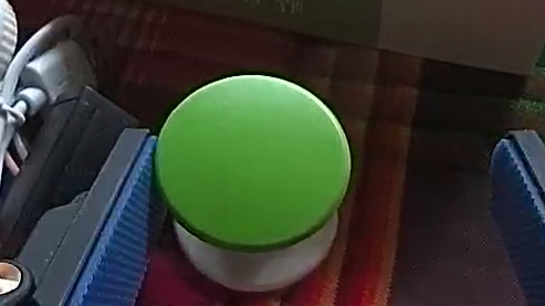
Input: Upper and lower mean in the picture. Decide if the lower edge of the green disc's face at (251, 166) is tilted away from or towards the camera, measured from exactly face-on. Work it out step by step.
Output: Normal (right, down, forward): (-0.02, -0.38, -0.93)
Result: towards
